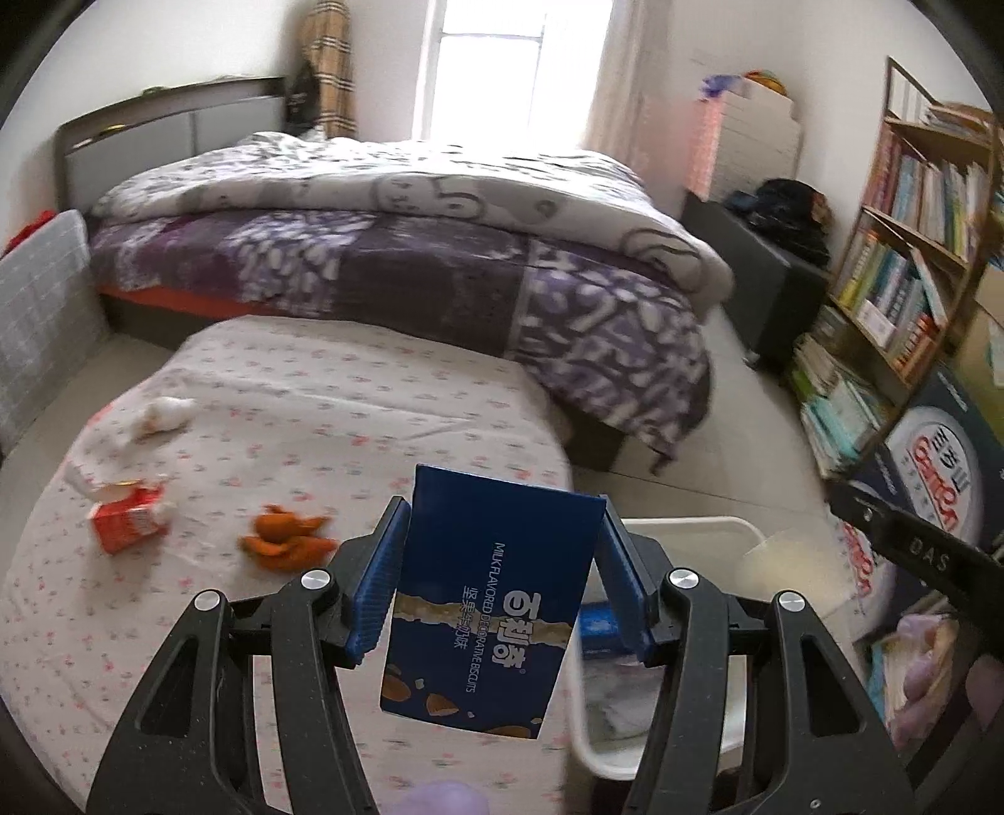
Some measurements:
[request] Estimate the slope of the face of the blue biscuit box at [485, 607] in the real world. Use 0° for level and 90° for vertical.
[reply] 35°
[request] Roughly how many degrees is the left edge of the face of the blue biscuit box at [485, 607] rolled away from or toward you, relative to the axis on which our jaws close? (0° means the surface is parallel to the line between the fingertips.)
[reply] away by 1°
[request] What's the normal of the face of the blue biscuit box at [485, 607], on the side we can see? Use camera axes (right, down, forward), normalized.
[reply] [-0.01, -0.20, -0.98]
